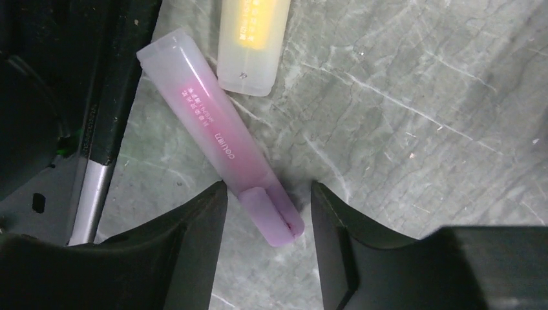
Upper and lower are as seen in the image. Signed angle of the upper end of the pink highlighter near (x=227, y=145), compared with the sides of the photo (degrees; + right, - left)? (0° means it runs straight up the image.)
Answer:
-34
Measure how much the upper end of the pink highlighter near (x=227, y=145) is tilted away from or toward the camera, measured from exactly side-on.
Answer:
Toward the camera by 22 degrees
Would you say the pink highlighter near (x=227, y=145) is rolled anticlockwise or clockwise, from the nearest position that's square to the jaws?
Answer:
Anticlockwise
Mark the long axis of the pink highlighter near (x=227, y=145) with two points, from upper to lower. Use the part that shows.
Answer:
(x=156, y=40) and (x=292, y=241)
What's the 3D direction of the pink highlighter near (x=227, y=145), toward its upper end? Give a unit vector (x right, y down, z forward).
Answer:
(-0.47, -0.78, -0.42)
